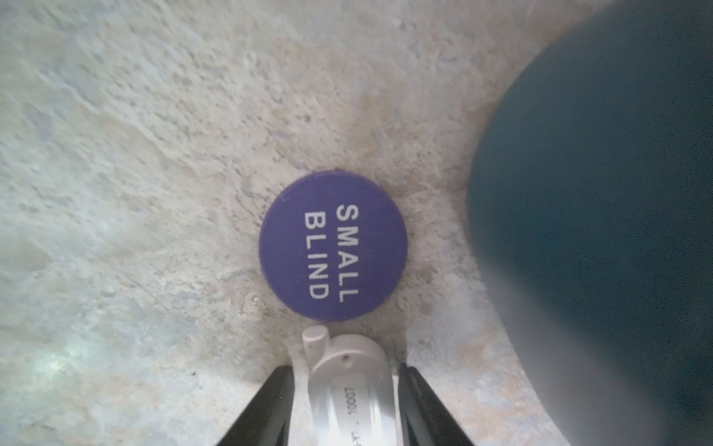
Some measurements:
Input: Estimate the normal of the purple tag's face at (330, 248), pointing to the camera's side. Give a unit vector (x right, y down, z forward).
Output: x=0.09, y=0.24, z=-0.97
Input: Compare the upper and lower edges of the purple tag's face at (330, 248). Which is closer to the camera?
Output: Upper
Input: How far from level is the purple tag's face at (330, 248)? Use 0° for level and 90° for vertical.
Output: 1 degree
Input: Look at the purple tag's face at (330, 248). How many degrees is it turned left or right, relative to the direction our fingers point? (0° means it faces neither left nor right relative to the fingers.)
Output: Right by 3 degrees
